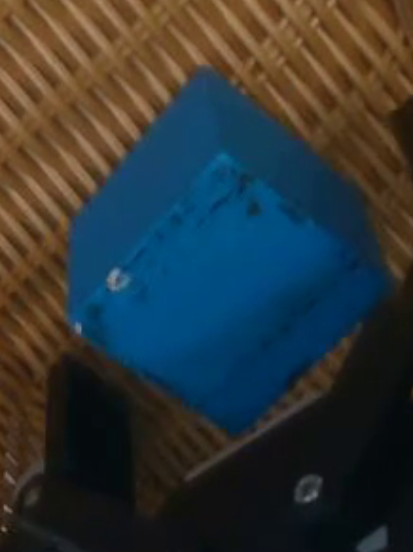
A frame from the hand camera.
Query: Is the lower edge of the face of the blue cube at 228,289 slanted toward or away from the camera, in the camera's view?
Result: Away from the camera.
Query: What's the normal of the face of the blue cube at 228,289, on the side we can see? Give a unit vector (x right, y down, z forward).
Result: x=0.10, y=0.50, z=-0.86
